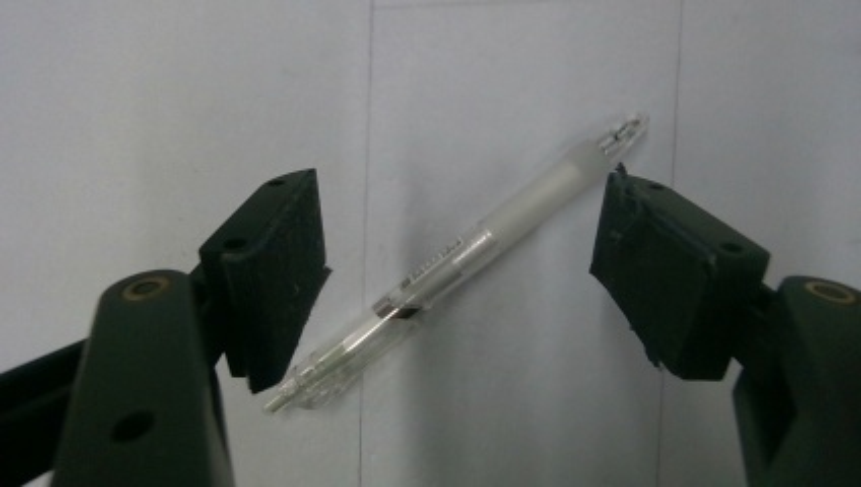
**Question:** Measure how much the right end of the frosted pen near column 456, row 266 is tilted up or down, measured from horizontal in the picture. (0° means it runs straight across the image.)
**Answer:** 39 degrees up

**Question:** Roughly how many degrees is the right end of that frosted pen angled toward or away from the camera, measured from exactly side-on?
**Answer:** 13 degrees toward the camera

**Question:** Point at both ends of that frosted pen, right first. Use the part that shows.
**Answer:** column 643, row 114 and column 271, row 415

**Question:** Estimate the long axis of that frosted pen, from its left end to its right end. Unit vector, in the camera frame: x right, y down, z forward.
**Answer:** x=0.76, y=-0.63, z=-0.18

